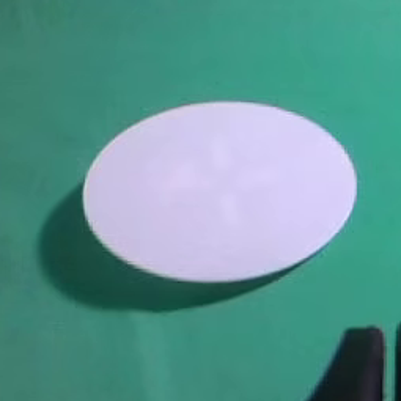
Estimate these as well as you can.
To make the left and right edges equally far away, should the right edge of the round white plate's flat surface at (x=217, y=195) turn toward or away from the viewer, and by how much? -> turn it away from the viewer by 8°
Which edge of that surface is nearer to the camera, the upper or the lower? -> lower
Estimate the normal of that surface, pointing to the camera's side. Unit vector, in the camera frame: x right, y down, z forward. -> x=-0.10, y=-0.73, z=-0.68
